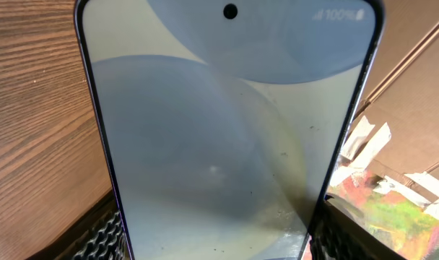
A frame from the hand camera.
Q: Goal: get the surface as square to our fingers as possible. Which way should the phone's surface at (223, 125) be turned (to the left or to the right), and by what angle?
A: Turn it 1° to the right
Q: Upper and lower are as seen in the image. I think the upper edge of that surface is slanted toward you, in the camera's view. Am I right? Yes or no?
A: Yes
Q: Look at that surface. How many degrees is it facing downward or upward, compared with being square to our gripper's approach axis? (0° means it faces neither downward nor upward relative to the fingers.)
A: 1° downward
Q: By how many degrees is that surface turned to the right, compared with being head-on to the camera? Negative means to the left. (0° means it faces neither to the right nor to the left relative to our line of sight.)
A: 3
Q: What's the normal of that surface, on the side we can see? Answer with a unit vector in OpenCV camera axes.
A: [0.03, 0.46, -0.89]
